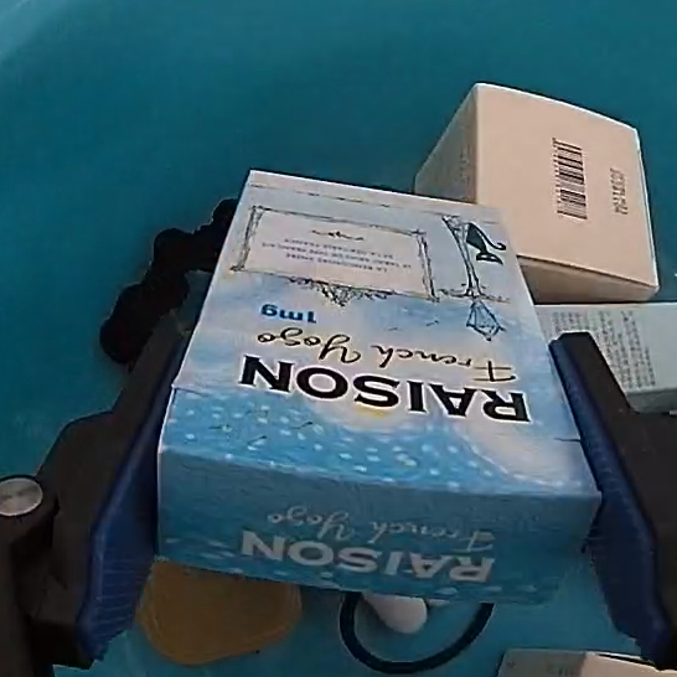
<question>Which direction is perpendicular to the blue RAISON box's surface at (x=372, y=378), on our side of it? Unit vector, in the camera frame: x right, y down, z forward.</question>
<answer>[0.15, -0.80, -0.58]</answer>
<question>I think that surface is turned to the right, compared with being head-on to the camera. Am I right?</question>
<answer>Yes.</answer>
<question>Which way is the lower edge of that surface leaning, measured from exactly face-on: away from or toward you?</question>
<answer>Toward me.</answer>
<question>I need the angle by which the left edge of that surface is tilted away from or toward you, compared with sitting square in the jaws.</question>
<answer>9 degrees toward me.</answer>
